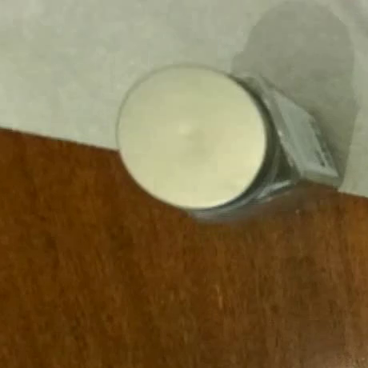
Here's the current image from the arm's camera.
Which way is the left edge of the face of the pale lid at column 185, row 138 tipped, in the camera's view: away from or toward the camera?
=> away
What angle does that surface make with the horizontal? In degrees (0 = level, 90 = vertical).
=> 4 degrees
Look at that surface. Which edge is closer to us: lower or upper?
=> lower
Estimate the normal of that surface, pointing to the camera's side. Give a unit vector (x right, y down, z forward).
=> (-0.34, -0.08, -0.94)
